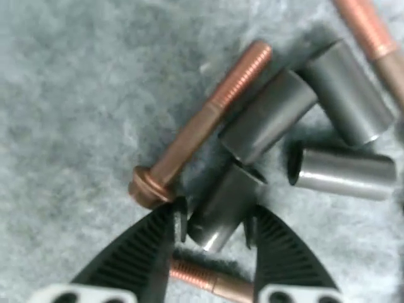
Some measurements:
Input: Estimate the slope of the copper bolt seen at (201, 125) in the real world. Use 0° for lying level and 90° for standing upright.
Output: 0°
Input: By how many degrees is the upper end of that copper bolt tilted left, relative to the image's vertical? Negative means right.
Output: -39
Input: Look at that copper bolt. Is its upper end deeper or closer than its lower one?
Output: Closer
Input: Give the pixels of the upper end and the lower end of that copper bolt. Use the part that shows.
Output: (267, 44) and (138, 203)
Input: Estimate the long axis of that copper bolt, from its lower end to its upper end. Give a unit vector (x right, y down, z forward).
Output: [0.62, -0.75, -0.24]
